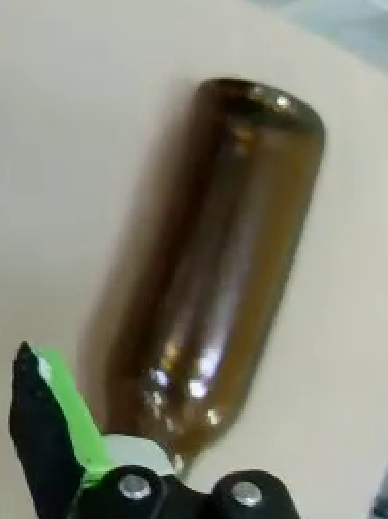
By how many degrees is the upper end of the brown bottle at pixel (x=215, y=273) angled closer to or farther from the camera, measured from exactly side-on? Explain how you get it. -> Ends: upper (x=268, y=87); lower (x=145, y=453)
Axis, lower to upper (right, down, forward): x=0.33, y=-0.94, z=0.04
Result: 2° farther from the camera
